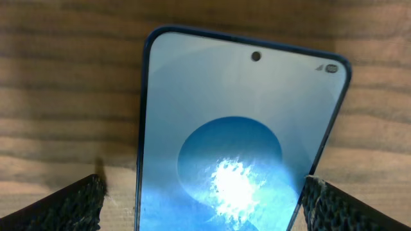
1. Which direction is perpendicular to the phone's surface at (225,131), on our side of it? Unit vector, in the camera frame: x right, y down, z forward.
(0.05, 0.32, -0.95)
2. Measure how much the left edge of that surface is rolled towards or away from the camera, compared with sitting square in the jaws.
3 degrees towards.
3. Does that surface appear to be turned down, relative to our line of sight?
Yes.
